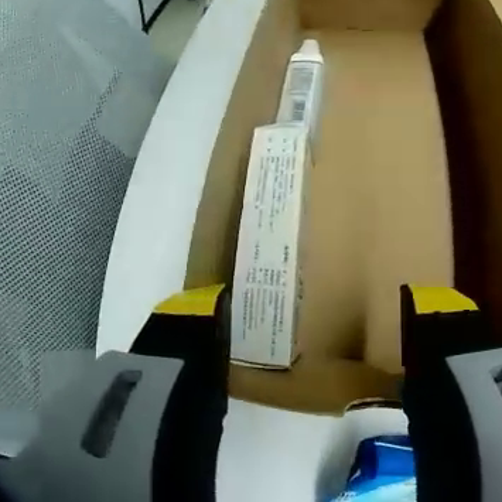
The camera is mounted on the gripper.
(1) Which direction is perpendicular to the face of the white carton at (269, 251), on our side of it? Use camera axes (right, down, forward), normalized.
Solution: x=-0.28, y=-0.18, z=-0.94
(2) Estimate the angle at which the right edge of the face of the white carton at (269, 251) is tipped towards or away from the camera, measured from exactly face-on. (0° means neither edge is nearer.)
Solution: Towards the camera by 13 degrees.
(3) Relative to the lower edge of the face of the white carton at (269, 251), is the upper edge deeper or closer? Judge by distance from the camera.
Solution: Deeper.
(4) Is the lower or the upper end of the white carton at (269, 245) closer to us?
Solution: The lower end.
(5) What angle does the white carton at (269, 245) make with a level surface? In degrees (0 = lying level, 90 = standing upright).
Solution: 1 degree.
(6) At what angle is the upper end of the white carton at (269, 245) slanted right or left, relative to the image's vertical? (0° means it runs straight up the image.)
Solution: Right by 6 degrees.
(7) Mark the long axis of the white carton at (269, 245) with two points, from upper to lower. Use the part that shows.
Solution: (283, 121) and (259, 368)
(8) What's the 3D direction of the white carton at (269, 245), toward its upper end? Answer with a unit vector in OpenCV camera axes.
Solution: x=0.12, y=-0.98, z=0.15
